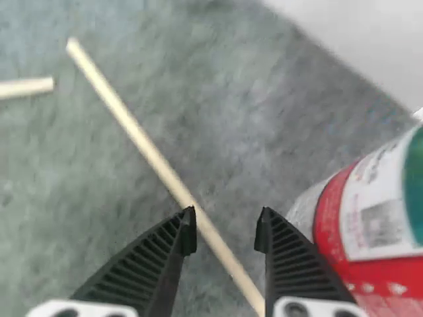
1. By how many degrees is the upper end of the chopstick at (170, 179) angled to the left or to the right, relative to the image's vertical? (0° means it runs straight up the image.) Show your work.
Ends: upper (67, 39); lower (268, 312)
Result: to the left by 36°
